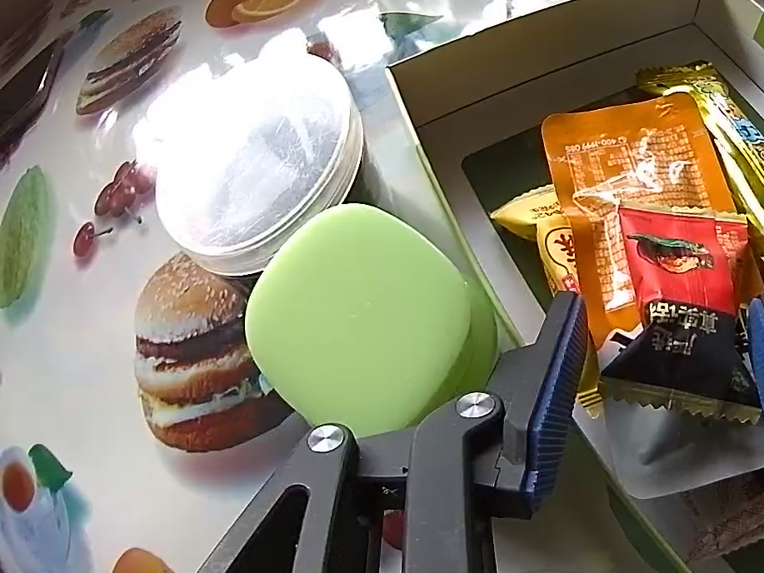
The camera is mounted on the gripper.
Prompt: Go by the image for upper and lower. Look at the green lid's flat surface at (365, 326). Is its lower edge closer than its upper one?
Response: yes

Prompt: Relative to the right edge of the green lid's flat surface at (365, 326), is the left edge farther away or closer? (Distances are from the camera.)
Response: farther away

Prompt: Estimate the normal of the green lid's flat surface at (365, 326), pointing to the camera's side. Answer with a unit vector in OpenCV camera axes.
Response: [-0.21, -0.31, -0.93]

